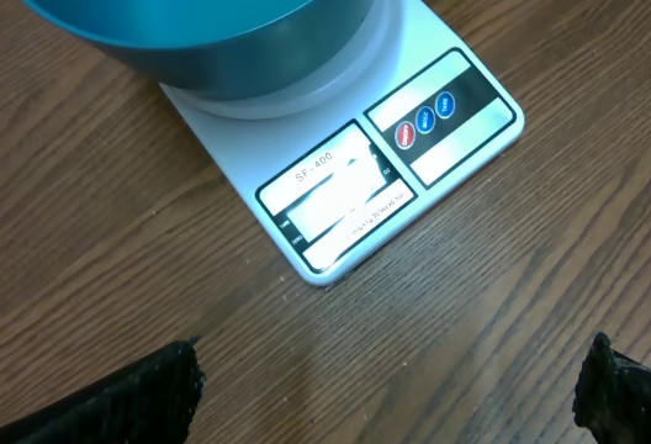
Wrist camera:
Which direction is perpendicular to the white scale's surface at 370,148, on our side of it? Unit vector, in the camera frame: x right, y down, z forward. [-0.14, -0.18, -0.97]
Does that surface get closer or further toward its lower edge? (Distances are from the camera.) Closer.
